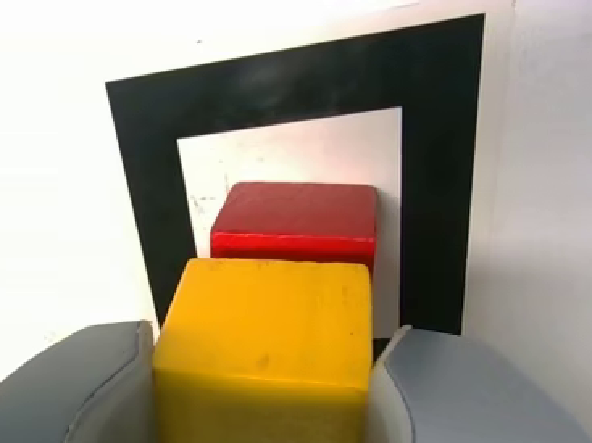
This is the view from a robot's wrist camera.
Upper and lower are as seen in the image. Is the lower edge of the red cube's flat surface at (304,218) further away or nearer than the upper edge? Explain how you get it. Normal (right, down, forward): (0.04, -0.94, -0.35)
Result: nearer
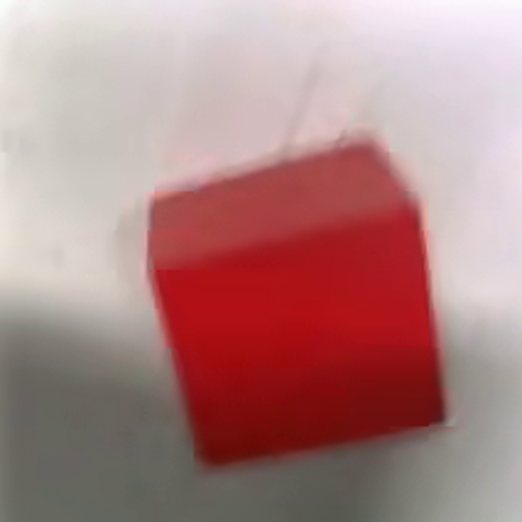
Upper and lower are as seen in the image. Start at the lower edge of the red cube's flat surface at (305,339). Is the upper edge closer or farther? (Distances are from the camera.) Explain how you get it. Normal (right, down, forward): (0.08, 0.34, -0.94)
Result: closer
